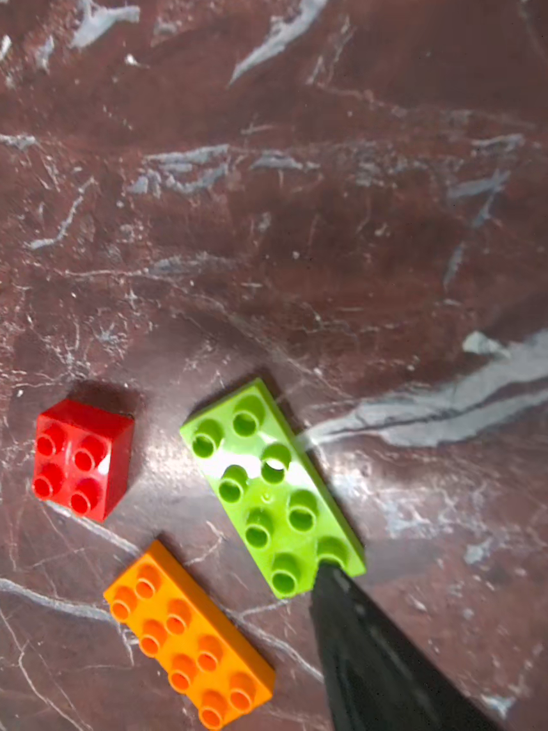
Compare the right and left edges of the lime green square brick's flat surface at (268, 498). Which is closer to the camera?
the right edge
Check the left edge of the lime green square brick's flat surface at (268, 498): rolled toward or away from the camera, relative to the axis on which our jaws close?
away from the camera
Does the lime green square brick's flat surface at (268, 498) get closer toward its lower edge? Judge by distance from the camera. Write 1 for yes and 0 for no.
0
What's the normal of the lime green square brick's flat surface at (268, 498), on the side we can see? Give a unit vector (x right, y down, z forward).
(-0.13, 0.26, -0.96)
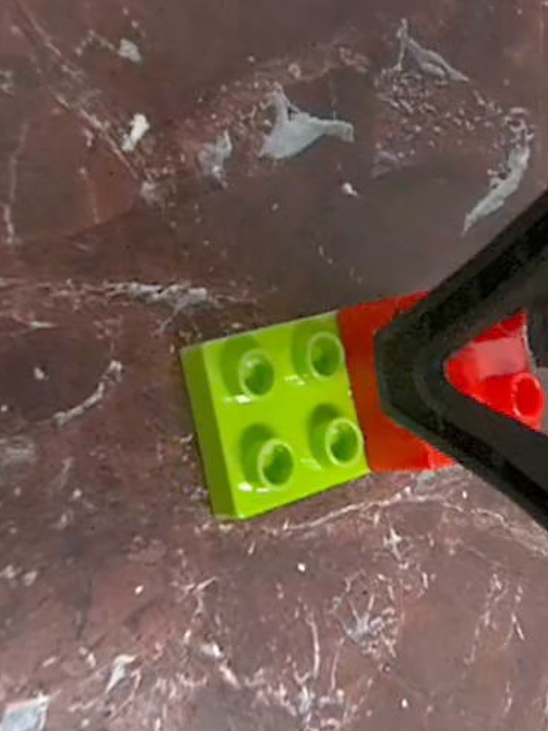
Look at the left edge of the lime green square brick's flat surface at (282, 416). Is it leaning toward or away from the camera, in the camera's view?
toward the camera
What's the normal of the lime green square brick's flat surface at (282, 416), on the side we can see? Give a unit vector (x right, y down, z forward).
(0.44, -0.05, -0.90)
